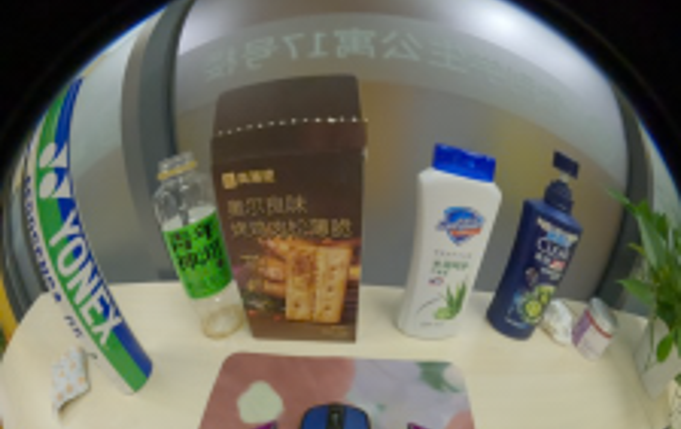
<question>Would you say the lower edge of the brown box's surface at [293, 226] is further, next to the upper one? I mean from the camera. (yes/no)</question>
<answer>yes</answer>
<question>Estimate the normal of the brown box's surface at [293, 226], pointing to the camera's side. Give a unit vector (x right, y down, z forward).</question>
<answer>(-0.06, 0.36, -0.93)</answer>
